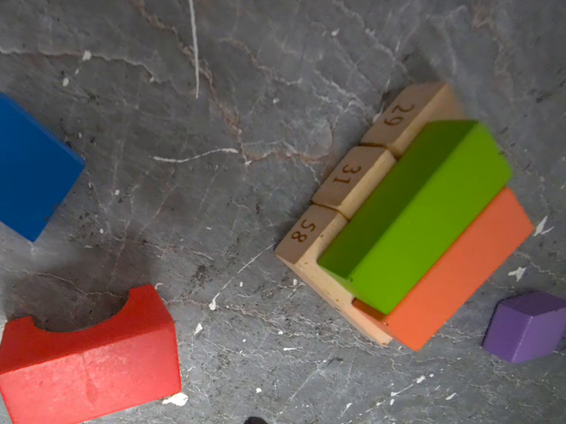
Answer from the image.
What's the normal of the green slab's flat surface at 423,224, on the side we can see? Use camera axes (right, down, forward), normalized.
(0.59, 0.25, -0.77)
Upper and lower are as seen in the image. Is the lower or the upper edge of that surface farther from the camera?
The lower edge.
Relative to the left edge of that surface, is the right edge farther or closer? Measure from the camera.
Farther.
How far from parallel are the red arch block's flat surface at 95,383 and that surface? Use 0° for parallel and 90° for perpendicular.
1°.
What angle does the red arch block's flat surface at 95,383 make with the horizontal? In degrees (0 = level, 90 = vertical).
2°.
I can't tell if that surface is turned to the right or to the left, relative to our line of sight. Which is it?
To the right.
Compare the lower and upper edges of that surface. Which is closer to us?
The upper edge.
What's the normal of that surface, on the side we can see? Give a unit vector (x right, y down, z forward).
(0.59, 0.23, -0.78)
